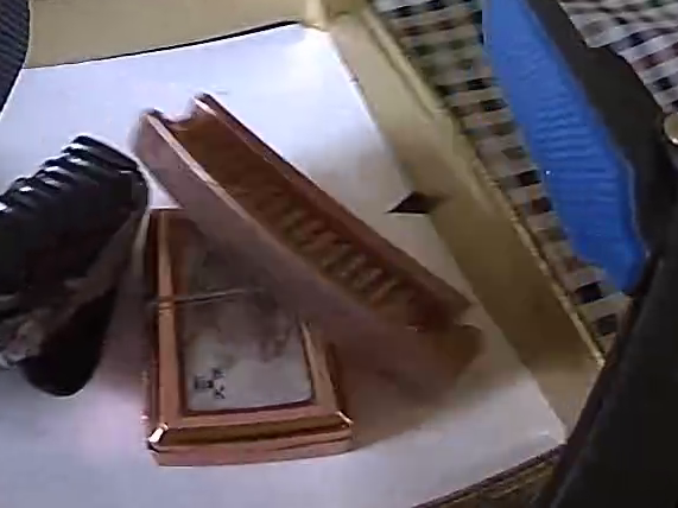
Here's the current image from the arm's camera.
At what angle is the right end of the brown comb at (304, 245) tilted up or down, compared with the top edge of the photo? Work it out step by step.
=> Ends: right (465, 366); left (152, 108)
Result: Down by 39 degrees
